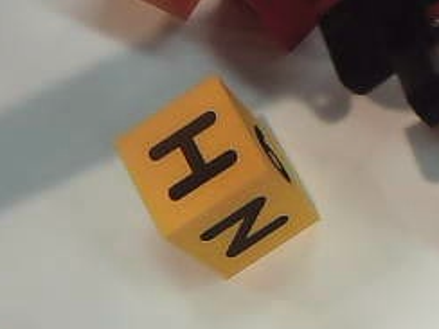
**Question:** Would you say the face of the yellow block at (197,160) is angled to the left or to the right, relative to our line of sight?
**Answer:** Left.

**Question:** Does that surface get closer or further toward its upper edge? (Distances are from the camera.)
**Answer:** Further.

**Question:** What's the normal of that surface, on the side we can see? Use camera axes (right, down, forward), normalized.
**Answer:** [-0.47, -0.40, -0.79]

